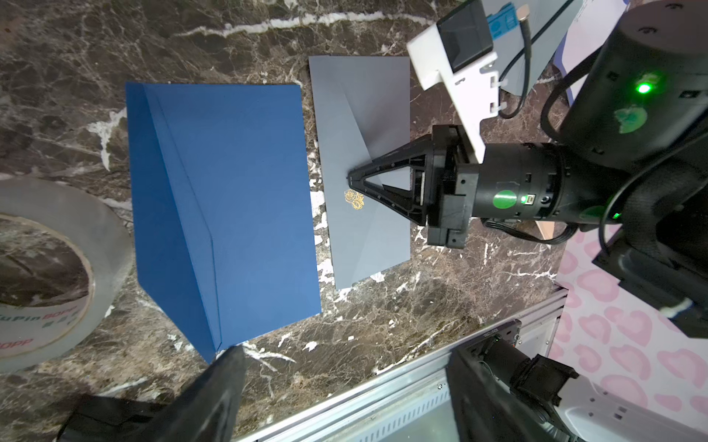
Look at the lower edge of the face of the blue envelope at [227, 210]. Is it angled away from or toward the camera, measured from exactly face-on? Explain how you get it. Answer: Normal (right, down, forward): [0.48, 0.28, -0.83]
Result: away from the camera
